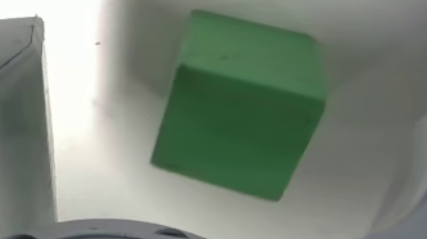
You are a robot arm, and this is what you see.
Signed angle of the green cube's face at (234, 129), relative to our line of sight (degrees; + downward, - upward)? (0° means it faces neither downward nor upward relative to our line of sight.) 34
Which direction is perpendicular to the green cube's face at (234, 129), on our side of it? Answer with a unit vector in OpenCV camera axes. [-0.04, 0.54, -0.84]
